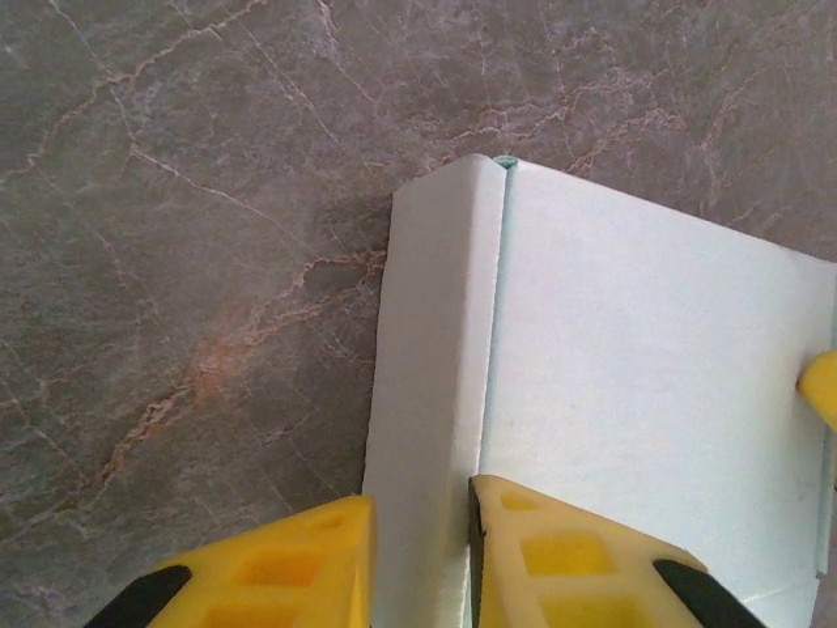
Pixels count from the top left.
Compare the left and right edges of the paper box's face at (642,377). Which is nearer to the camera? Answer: left
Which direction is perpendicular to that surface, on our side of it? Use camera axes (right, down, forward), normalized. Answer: x=0.51, y=0.03, z=-0.86
